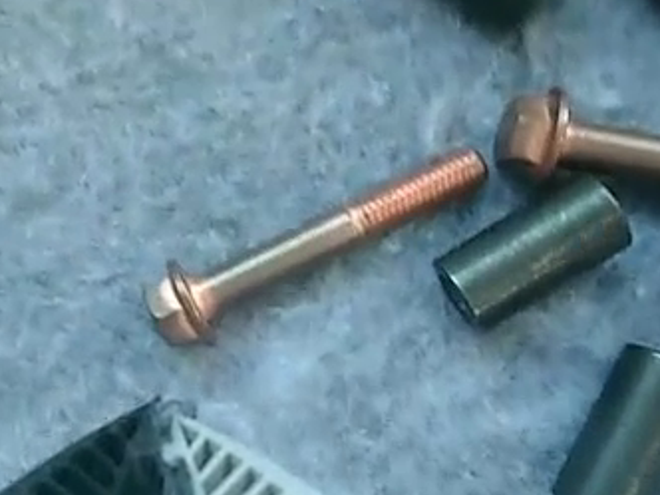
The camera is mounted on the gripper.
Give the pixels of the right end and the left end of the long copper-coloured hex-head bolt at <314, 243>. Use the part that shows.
<485, 162> and <153, 319>
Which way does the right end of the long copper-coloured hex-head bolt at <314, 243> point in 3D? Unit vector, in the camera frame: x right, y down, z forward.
[0.90, -0.42, 0.14]
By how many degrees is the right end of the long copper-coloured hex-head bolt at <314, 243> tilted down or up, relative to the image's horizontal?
25 degrees up
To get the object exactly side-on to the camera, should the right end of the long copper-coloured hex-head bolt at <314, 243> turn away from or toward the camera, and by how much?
turn it 7 degrees toward the camera
